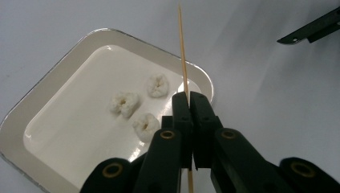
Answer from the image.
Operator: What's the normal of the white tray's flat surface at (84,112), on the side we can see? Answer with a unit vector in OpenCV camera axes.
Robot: (-0.02, -0.40, -0.92)
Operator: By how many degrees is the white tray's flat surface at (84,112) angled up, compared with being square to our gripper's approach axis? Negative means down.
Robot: 41
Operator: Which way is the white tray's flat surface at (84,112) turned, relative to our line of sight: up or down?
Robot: up
